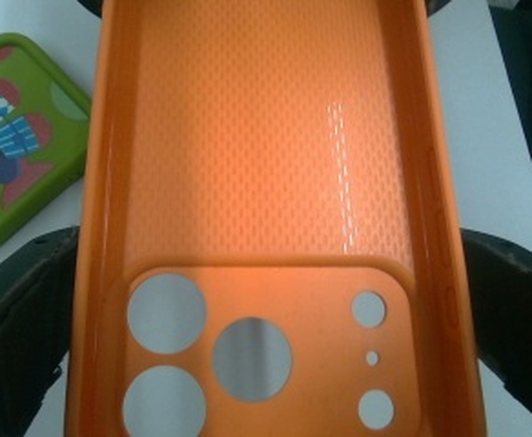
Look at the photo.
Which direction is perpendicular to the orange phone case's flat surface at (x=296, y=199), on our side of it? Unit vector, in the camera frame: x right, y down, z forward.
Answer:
x=0.12, y=-0.20, z=-0.97
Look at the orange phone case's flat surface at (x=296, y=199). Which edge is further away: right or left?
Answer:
Right
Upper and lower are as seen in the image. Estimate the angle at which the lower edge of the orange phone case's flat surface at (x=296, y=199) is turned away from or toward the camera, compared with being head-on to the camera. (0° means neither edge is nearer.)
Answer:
15° toward
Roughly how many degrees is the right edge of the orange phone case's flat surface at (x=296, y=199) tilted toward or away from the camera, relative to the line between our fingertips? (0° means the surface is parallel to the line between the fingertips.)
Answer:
1° away
